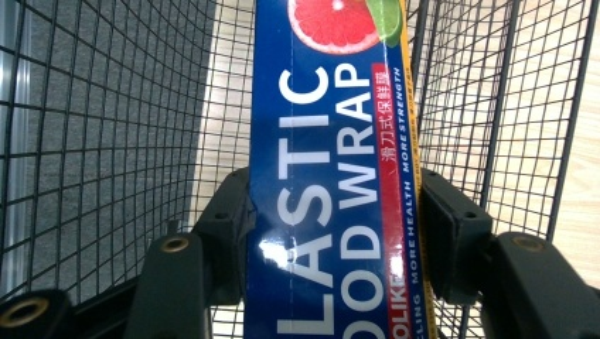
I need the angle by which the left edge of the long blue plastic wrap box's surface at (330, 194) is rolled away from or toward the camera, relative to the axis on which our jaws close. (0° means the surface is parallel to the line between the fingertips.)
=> Away by 5 deg.
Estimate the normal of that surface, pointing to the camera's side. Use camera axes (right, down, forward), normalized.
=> [-0.09, -0.20, -0.97]
